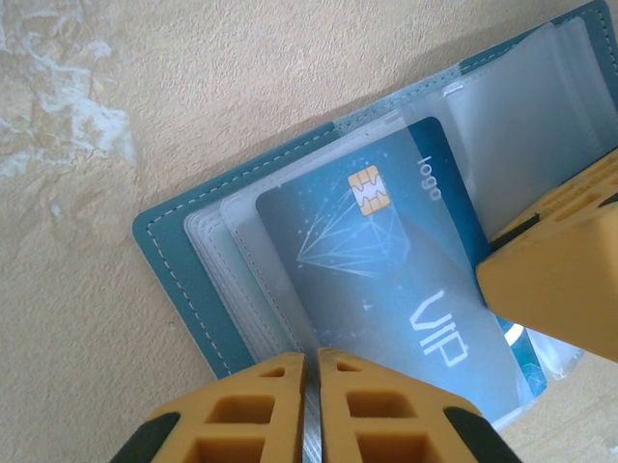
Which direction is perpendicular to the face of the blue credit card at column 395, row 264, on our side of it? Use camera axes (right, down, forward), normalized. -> x=0.22, y=0.06, z=-0.97
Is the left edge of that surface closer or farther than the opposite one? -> Closer
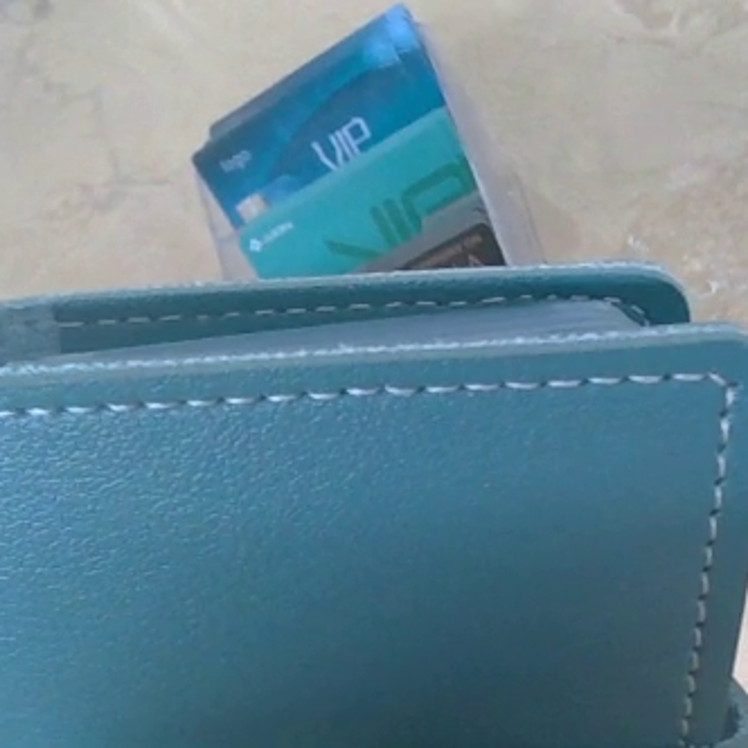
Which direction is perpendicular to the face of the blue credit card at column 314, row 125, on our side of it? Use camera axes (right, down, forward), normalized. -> x=-0.25, y=0.27, z=-0.93
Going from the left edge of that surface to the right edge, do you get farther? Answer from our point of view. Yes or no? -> No
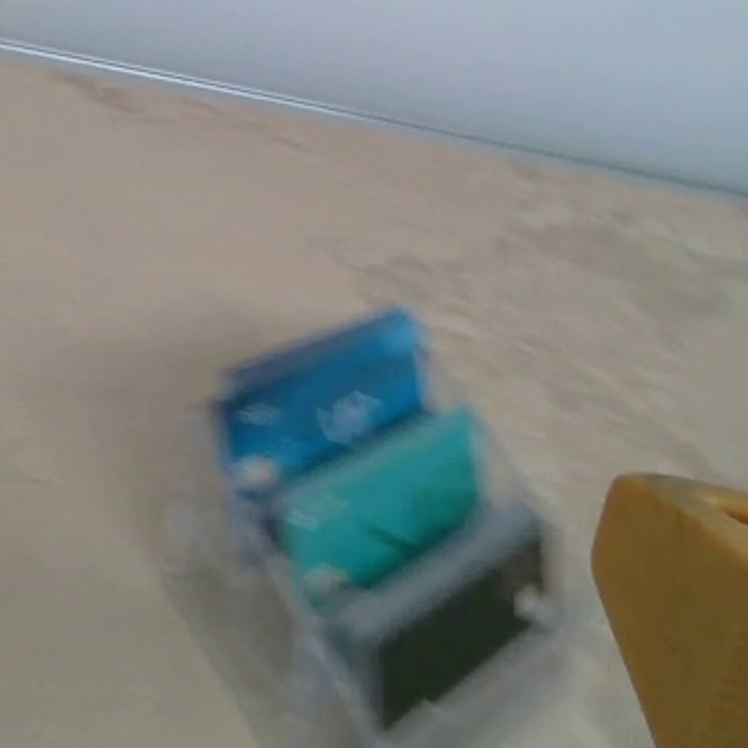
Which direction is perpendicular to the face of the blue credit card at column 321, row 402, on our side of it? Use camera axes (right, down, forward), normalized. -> x=0.73, y=0.06, z=-0.68
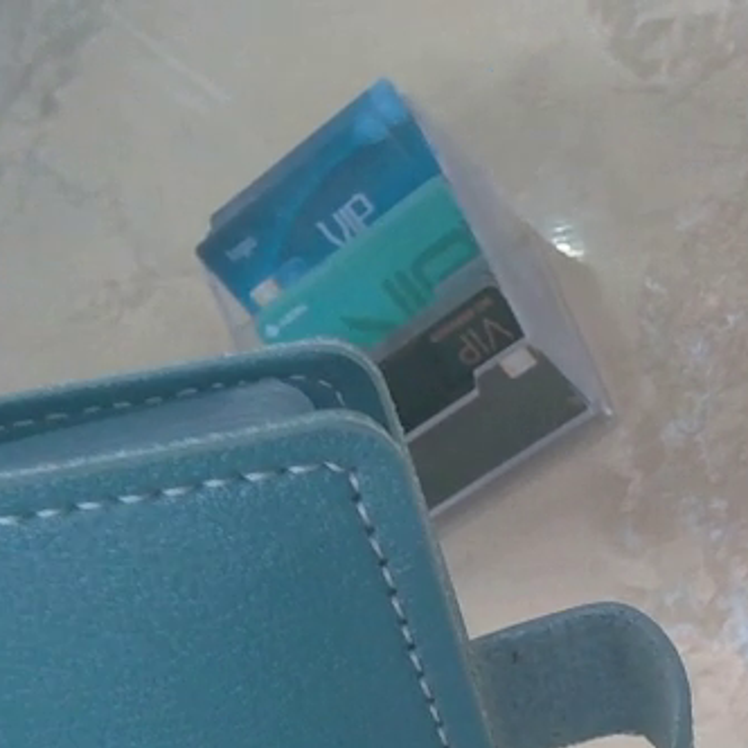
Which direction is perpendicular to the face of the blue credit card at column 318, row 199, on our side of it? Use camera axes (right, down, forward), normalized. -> x=-0.34, y=0.23, z=-0.91
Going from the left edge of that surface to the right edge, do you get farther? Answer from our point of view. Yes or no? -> No
